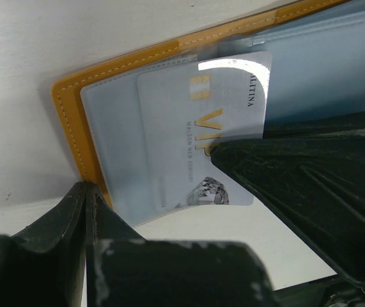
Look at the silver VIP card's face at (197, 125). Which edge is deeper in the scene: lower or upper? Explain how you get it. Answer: Normal (right, down, forward): (0.24, 0.54, -0.81)
Result: Lower
